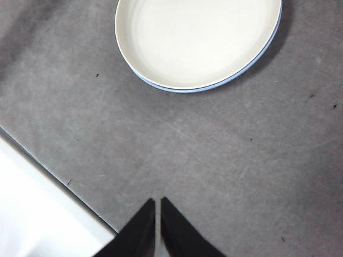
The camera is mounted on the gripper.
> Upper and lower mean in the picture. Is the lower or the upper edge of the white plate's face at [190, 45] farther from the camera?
Upper
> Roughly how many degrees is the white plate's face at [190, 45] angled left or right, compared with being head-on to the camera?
17° left
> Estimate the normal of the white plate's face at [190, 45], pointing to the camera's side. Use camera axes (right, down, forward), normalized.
[-0.30, -0.29, -0.91]
